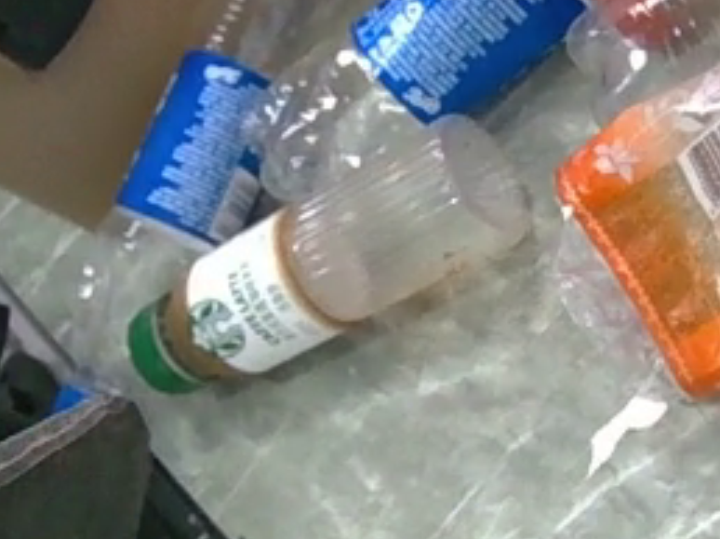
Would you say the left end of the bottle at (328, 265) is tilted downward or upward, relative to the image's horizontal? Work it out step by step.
Ends: left (135, 368); right (512, 167)
Result: down

